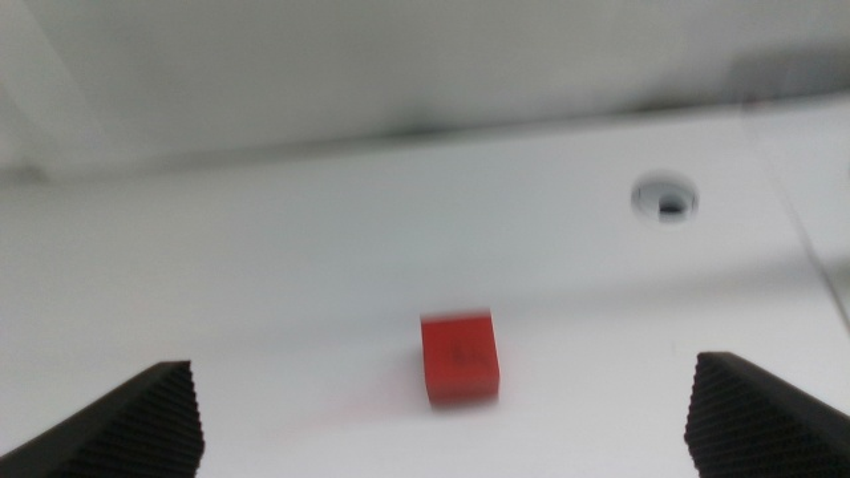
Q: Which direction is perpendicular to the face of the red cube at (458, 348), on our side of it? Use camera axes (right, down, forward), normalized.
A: [-0.06, -0.24, -0.97]
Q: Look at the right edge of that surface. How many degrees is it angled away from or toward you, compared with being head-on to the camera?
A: toward by 1°
